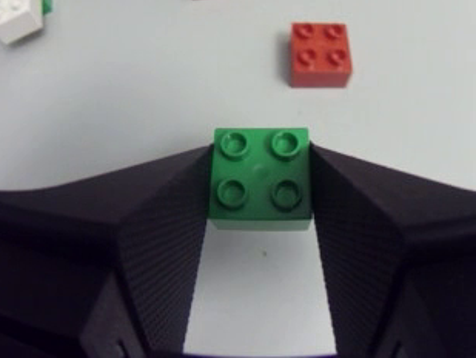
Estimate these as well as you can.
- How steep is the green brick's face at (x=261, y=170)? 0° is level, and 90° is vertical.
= 5 degrees
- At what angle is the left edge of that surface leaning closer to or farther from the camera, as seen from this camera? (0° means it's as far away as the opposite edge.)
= 3 degrees farther
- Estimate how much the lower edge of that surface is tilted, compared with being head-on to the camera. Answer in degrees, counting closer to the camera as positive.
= 9
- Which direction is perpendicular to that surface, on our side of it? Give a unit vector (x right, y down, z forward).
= [-0.12, -0.13, -0.98]
